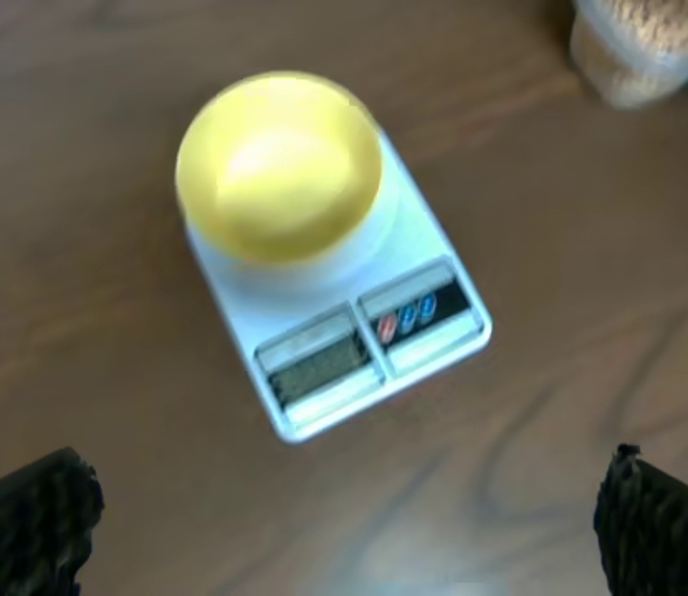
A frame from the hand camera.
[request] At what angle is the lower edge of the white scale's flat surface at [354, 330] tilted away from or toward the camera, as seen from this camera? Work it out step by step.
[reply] Normal (right, down, forward): [0.03, -0.19, -0.98]
Result: 8 degrees toward
